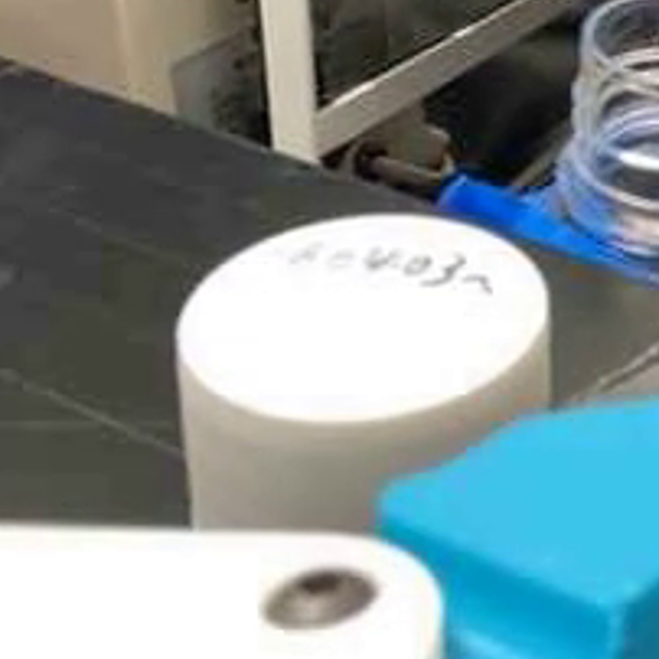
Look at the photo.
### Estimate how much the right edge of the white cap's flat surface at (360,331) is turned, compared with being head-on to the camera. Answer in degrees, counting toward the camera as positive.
5

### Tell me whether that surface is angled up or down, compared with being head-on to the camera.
Up.

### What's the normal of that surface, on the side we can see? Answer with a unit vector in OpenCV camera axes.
(-0.06, -0.82, -0.57)

